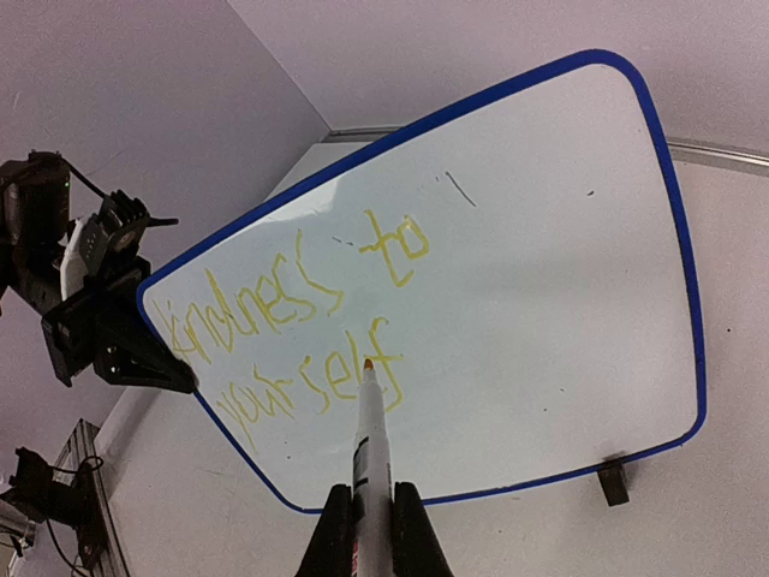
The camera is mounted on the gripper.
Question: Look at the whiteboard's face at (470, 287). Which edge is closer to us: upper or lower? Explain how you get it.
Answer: Normal (right, down, forward): (-0.23, 0.40, -0.89)
Result: The upper edge.

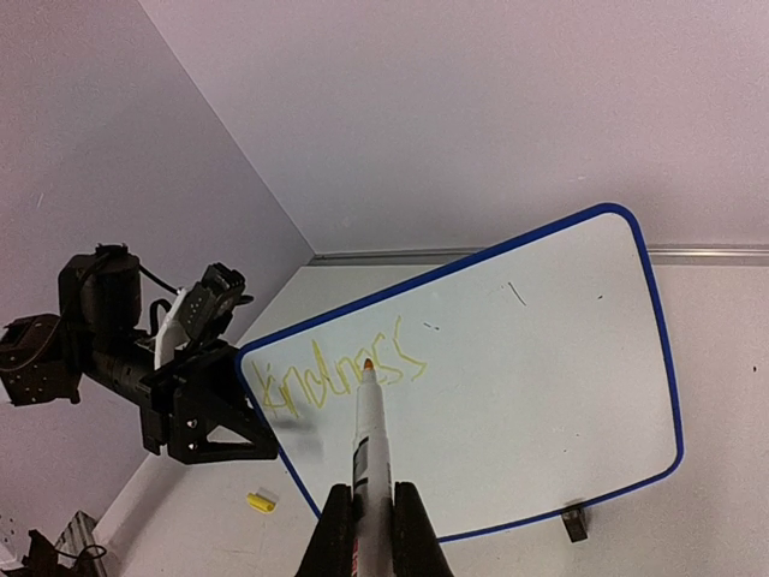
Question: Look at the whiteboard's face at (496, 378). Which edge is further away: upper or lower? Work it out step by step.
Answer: Normal (right, down, forward): (-0.26, 0.24, -0.94)
Result: The lower edge.

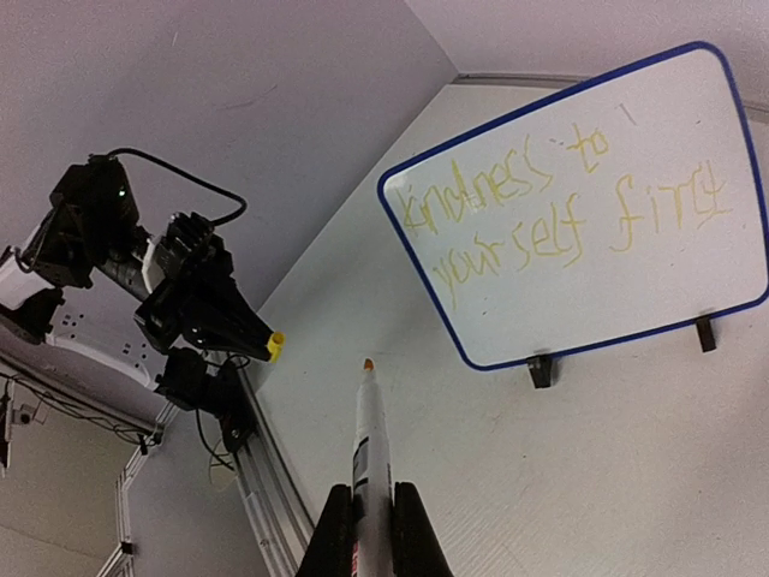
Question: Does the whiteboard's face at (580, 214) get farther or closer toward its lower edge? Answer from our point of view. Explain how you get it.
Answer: Normal (right, down, forward): (-0.41, 0.49, -0.77)
Result: Farther.

